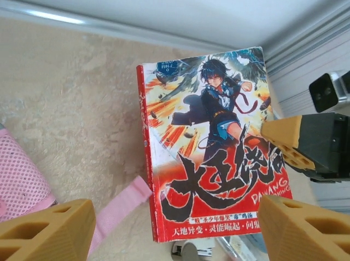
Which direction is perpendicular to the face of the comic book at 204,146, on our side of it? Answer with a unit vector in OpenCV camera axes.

(-0.02, -0.20, -0.98)

